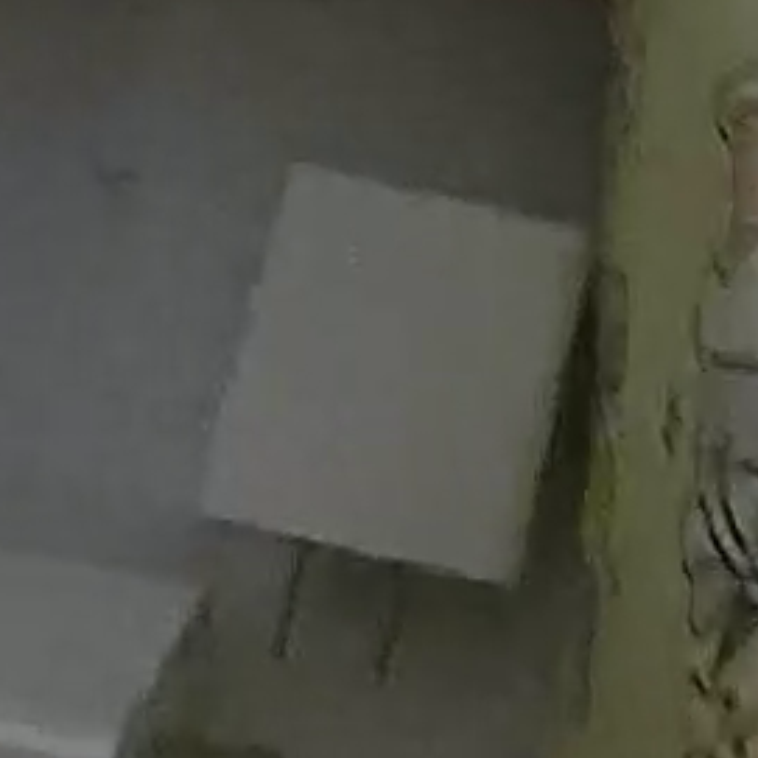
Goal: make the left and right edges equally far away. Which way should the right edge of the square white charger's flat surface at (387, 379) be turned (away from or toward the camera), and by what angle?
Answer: Turn it 2 degrees away from the camera.
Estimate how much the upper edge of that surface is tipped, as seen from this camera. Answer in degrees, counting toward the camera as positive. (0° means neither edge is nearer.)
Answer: -7
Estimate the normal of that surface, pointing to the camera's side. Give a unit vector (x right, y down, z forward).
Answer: x=-0.03, y=-0.13, z=-0.99
